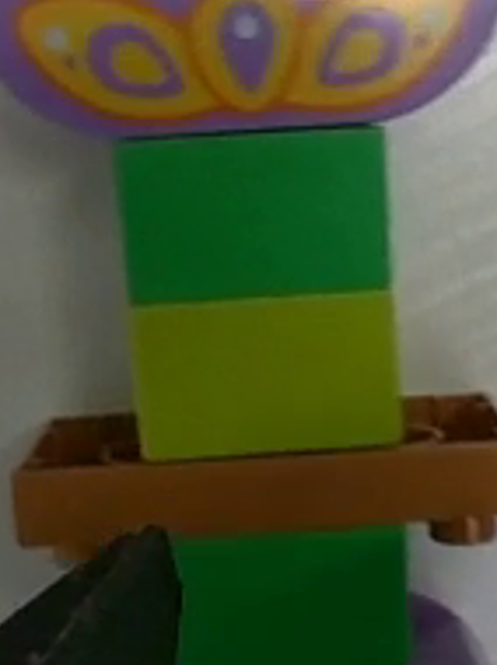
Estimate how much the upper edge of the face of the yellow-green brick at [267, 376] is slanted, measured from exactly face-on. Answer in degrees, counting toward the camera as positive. 10
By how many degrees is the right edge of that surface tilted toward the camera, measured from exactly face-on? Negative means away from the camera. 0
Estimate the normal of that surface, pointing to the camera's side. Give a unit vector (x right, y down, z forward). (-0.01, 0.15, -0.99)
